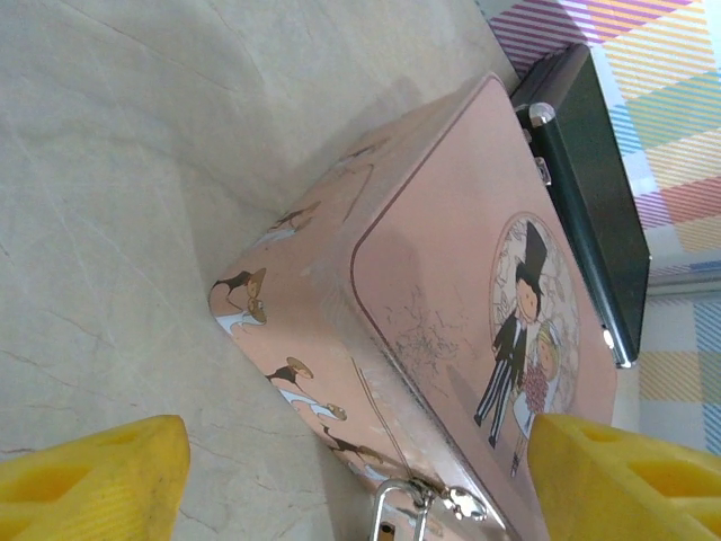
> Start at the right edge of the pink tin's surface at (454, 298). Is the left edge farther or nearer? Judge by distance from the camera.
nearer
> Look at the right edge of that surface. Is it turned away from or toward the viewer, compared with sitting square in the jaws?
away
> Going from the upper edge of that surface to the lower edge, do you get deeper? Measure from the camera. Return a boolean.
false
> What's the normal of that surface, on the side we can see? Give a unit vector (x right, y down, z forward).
(0.72, -0.13, -0.68)
